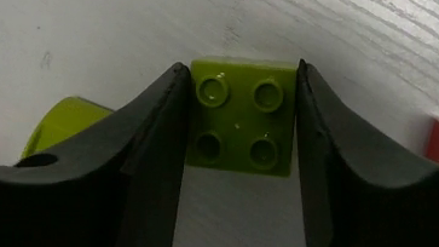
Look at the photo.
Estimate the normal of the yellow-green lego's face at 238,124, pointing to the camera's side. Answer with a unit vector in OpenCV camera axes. (-0.22, 0.26, -0.94)
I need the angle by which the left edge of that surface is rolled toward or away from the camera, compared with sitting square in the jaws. 8 degrees away.
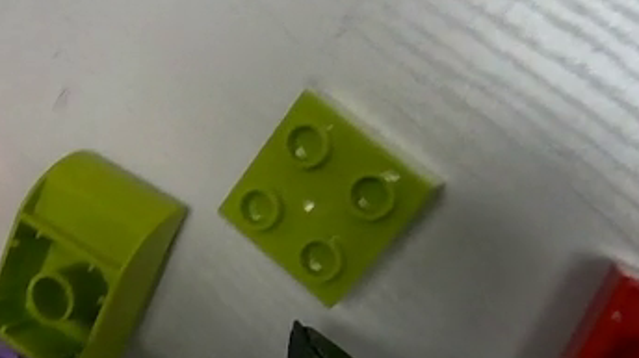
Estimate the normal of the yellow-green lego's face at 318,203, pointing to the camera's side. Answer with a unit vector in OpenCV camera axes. (-0.26, 0.04, -0.96)
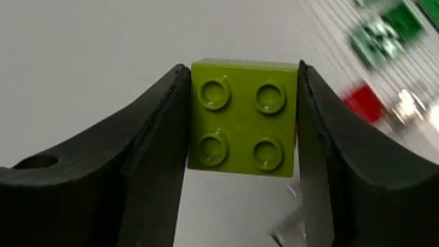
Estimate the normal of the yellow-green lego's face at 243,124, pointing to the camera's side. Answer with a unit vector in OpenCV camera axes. (-0.12, 0.24, -0.96)
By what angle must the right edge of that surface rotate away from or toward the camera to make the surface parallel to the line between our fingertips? Turn it 2 degrees away from the camera.
